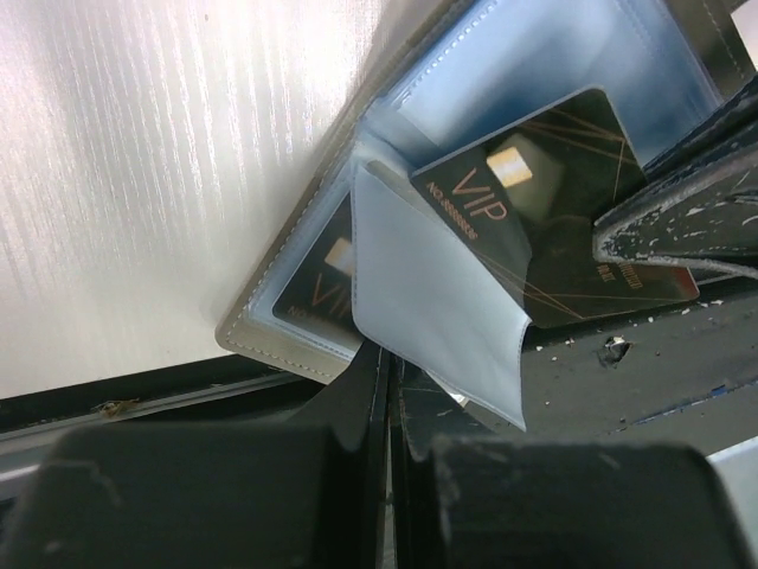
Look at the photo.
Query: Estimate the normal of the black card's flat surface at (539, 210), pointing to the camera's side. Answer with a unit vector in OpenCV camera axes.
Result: x=-0.25, y=0.77, z=-0.58
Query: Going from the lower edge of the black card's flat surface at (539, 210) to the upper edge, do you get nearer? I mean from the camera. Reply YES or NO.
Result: YES
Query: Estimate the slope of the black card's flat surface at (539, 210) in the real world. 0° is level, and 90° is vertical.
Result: 43°.
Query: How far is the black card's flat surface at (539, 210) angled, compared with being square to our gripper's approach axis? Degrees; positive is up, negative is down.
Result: -3
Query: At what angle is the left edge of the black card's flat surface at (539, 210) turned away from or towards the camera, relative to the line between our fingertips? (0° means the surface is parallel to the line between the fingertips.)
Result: 14° away from the camera.
